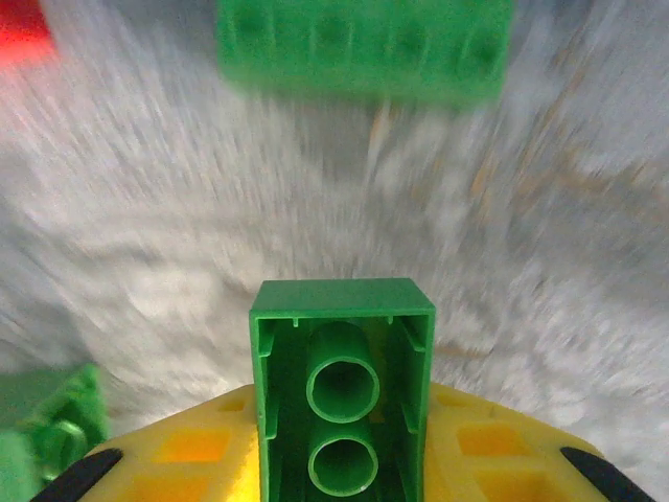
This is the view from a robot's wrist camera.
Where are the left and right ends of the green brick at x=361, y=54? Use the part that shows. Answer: x=218, y=48 and x=507, y=62
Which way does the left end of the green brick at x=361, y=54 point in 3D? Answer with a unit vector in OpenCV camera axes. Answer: x=-0.99, y=0.01, z=-0.11
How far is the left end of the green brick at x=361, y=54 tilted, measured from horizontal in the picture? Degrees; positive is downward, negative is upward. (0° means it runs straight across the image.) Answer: -3
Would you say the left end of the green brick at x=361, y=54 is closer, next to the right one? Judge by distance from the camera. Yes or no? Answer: yes
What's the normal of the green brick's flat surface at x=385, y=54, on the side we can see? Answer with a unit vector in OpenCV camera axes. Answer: x=0.12, y=0.20, z=-0.97
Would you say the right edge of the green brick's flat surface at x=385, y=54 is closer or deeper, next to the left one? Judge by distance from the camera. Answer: deeper
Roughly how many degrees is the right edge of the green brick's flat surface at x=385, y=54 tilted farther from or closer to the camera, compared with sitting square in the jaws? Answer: farther by 7 degrees
